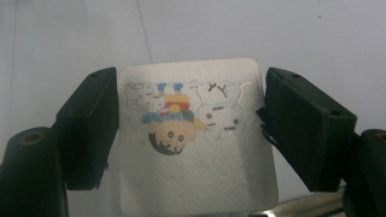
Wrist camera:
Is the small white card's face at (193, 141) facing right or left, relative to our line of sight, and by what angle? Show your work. Normal (right, down, forward): x=0.08, y=-0.12, z=-0.99
Result: 4 deg right
